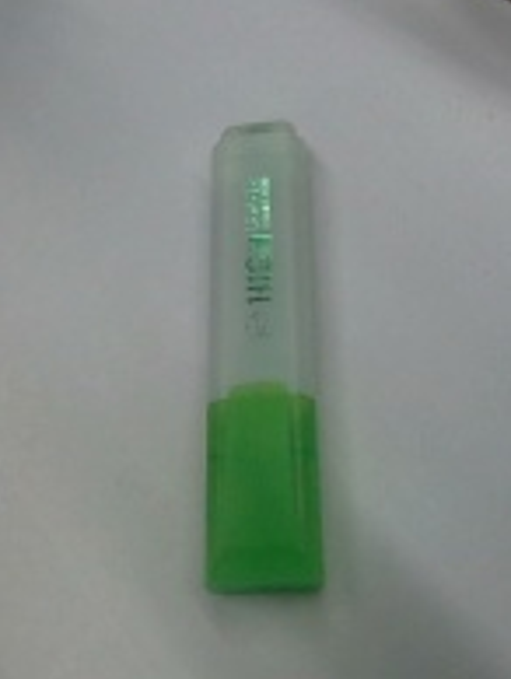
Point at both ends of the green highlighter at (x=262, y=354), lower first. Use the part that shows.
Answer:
(x=266, y=591) and (x=258, y=124)
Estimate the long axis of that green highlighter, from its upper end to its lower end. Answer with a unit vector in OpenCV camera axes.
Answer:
(0.01, 0.88, -0.47)
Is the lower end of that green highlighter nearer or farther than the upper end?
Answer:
Nearer
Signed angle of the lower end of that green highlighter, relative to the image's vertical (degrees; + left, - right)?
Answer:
-1
